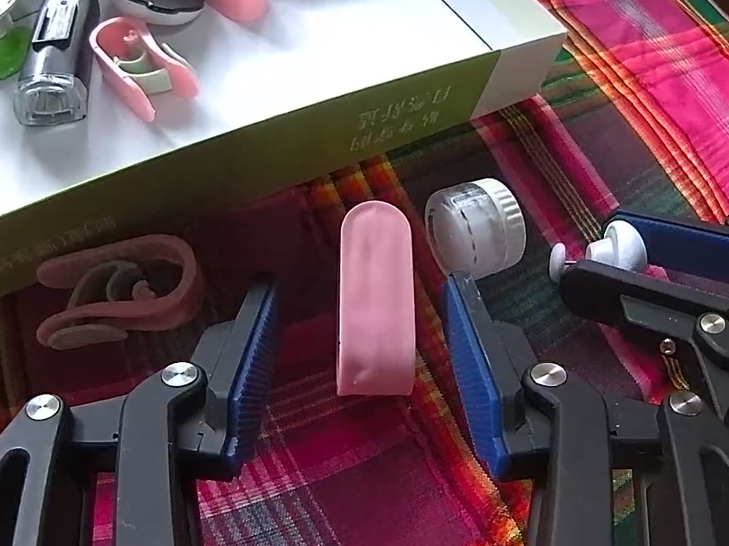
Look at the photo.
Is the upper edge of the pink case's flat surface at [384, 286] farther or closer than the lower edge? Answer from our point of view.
Farther

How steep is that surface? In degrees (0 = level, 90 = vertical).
6°

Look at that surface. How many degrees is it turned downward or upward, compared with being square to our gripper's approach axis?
Up by 44°

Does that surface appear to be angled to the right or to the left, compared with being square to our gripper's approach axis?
Right

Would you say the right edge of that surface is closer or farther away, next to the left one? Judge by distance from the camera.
Farther away

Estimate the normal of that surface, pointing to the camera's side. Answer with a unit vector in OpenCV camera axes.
(0.13, -0.27, -0.95)

